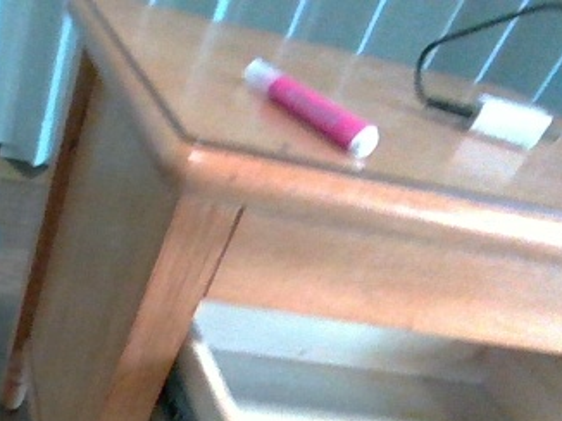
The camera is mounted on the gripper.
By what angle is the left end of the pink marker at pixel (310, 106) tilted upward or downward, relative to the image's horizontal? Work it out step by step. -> Ends: left (247, 66); right (374, 148)
Result: 33° up.
